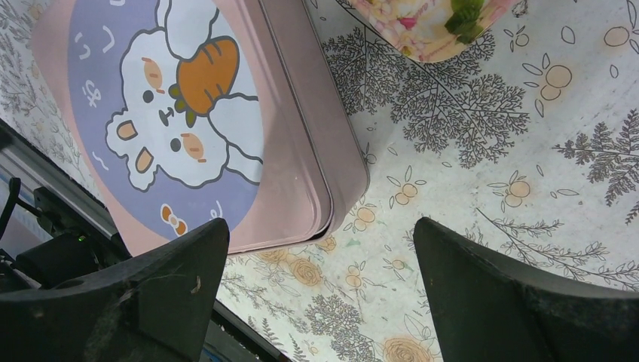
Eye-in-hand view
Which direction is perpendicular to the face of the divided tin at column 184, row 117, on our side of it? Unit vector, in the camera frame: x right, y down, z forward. (-0.45, 0.30, -0.84)
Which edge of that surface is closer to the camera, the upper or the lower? upper
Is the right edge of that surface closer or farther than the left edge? closer
